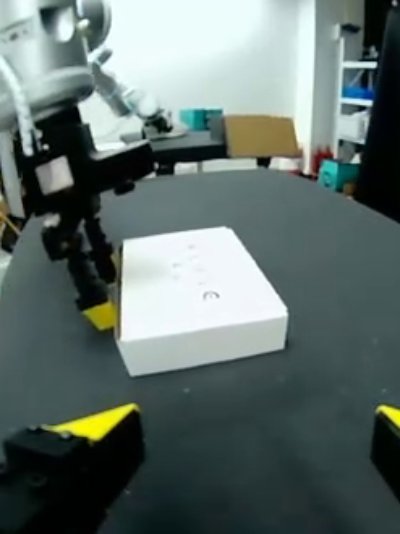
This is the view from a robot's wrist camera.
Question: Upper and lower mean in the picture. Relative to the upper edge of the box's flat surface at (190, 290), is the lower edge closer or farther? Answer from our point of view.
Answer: Closer

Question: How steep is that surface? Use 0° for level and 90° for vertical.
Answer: 2 degrees

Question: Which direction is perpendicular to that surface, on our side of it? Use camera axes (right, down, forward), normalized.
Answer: (-0.07, -0.87, -0.50)

